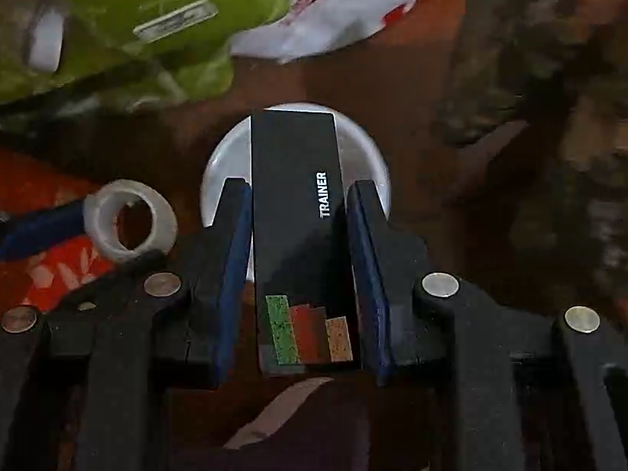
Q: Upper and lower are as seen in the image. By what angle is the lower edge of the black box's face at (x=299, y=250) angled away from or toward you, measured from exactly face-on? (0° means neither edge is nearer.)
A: Toward me by 17 degrees
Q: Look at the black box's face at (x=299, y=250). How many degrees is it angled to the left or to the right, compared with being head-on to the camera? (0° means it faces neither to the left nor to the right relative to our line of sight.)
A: To the right by 7 degrees
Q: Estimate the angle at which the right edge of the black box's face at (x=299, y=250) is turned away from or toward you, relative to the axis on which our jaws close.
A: Away from me by 6 degrees
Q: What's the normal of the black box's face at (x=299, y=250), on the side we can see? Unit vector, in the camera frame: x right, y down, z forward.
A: [0.14, -0.33, -0.93]
